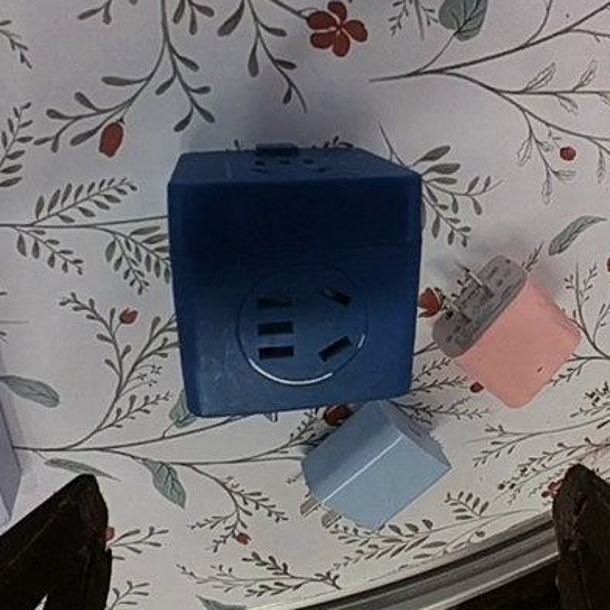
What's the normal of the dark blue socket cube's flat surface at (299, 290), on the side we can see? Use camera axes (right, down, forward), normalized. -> [0.18, 0.38, -0.91]
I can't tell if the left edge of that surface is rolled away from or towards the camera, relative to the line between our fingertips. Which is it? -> towards
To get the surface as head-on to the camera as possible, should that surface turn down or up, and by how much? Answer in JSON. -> {"turn": "up", "degrees": 21}
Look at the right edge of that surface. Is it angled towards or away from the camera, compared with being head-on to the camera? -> away
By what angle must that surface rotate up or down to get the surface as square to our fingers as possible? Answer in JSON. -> {"turn": "down", "degrees": 9}
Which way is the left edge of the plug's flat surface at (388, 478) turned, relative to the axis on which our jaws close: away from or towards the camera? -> towards
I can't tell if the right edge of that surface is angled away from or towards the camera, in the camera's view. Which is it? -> away
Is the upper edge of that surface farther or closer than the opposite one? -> closer
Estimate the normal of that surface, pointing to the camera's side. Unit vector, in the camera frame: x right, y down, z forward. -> [0.14, 0.38, -0.92]
